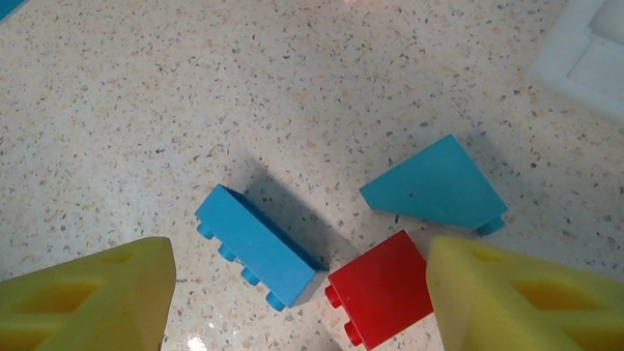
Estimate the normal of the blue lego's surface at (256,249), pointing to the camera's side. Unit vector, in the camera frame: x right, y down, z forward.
x=-0.22, y=-0.20, z=-0.95
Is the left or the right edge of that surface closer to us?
right
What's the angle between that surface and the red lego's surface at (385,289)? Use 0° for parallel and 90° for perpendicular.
2 degrees
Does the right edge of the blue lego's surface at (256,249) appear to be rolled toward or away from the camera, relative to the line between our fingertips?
toward
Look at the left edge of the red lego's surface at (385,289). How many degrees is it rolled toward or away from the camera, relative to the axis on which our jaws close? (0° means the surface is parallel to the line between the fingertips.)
14 degrees away
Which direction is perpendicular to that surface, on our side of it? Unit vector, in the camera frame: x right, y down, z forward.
x=-0.21, y=-0.17, z=-0.96
